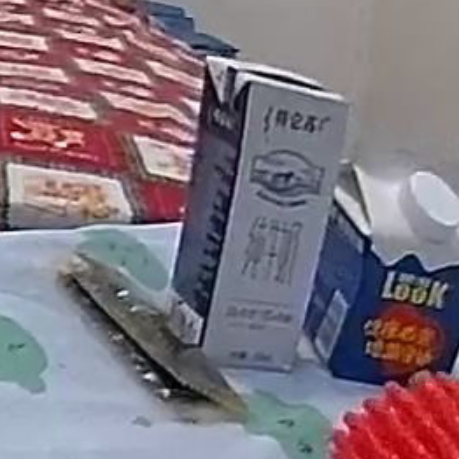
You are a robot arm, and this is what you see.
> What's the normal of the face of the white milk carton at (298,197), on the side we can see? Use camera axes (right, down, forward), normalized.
[0.50, 0.35, -0.79]
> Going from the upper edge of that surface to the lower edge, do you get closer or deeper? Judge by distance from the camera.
Deeper.
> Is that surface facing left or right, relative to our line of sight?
Right.
